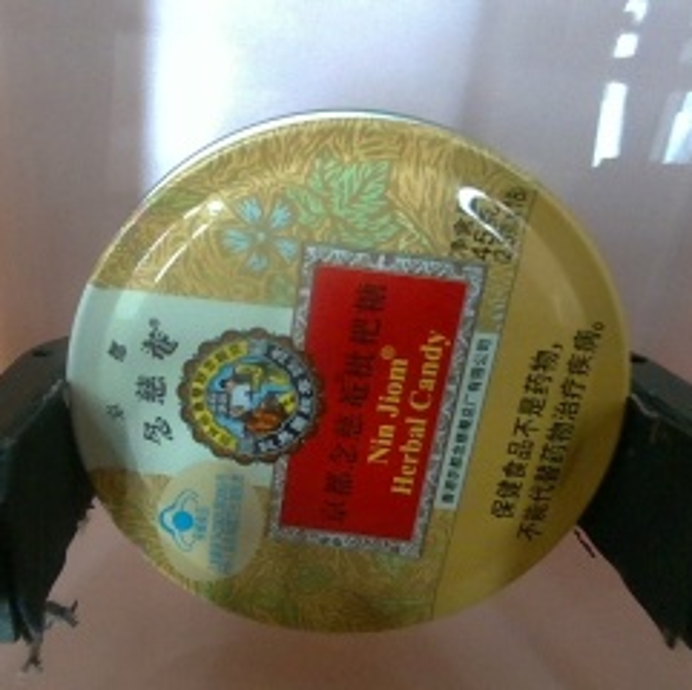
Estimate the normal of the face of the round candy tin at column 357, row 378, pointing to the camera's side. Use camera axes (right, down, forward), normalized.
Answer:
x=0.07, y=0.29, z=-0.95
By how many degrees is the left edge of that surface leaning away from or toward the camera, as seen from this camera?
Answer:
5 degrees toward the camera
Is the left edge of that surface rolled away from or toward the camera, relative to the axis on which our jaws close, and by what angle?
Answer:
3 degrees away from the camera
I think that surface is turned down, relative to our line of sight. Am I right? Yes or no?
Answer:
yes
